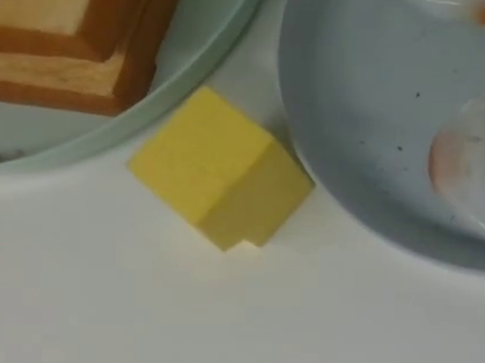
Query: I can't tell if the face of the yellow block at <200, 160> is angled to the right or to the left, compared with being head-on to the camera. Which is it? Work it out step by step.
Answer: Normal (right, down, forward): (-0.38, -0.41, -0.83)
Result: left
